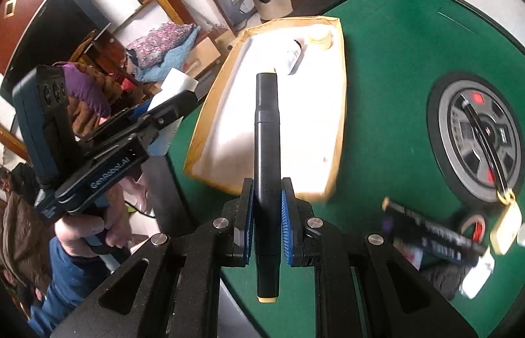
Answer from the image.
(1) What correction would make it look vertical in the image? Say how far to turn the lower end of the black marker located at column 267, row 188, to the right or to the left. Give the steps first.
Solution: Ends: lower column 268, row 302; upper column 266, row 72
Result: 0 degrees
